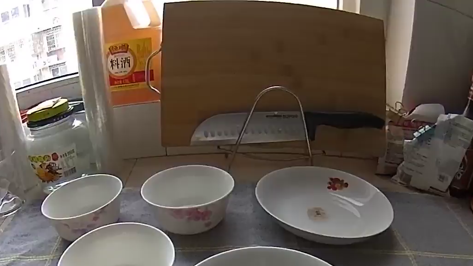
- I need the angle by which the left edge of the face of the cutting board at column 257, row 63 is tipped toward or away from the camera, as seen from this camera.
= toward by 5°
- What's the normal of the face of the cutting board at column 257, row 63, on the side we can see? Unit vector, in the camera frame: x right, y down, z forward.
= [0.03, -0.07, -1.00]
